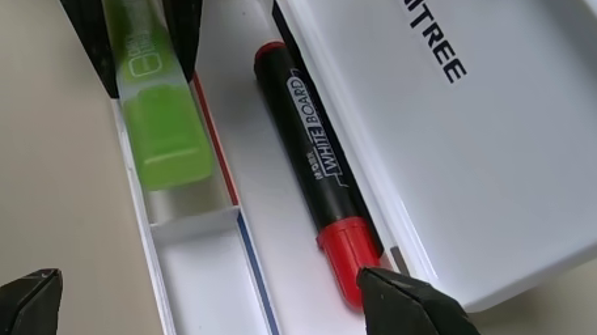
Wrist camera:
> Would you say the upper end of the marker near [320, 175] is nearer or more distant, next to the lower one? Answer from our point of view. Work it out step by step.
Ends: upper [268, 43]; lower [371, 305]
Axis, lower to upper (right, down, forward): x=-0.32, y=-0.83, z=0.46
Result: more distant
